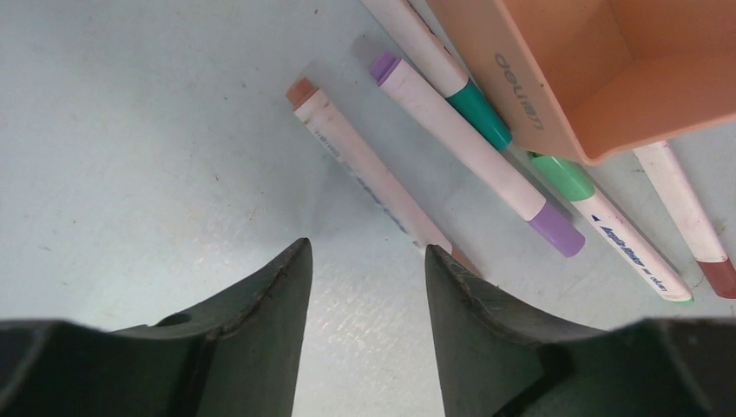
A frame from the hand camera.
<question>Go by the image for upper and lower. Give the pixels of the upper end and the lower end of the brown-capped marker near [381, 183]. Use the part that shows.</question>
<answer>[290, 86] and [471, 279]</answer>
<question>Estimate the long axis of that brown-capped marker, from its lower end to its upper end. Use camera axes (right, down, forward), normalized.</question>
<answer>(-0.66, -0.66, -0.35)</answer>
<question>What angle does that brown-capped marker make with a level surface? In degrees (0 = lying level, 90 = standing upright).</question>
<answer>3°.</answer>
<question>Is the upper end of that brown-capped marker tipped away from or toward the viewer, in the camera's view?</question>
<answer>Toward.</answer>
